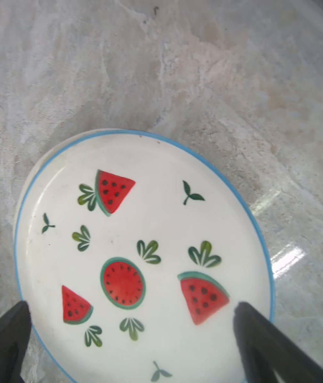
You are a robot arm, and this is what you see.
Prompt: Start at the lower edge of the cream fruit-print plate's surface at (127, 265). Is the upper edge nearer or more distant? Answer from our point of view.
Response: Nearer

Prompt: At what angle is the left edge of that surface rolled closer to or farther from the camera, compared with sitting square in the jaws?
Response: 20° farther from the camera

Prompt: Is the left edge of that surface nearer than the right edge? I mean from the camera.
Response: No

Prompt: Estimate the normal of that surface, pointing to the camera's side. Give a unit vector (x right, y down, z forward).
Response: x=-0.21, y=0.12, z=-0.97

